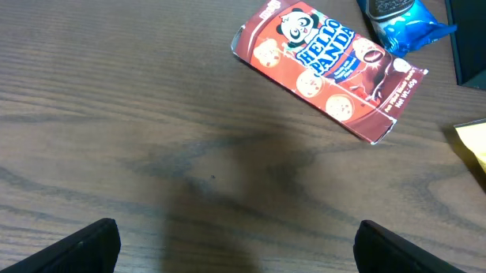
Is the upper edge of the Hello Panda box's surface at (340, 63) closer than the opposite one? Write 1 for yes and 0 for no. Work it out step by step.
Normal (right, down, forward): [0.00, -0.27, -0.96]
Result: 0
